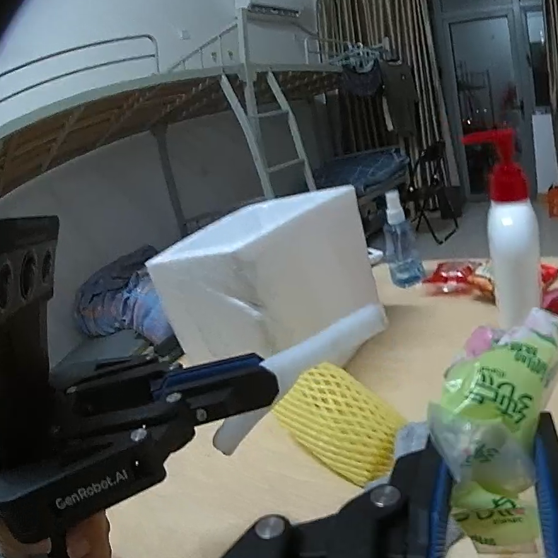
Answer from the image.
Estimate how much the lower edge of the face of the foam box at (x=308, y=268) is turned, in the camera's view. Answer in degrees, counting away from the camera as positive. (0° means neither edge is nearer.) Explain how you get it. Normal (right, down, forward): x=0.69, y=-0.02, z=-0.72
Result: -3
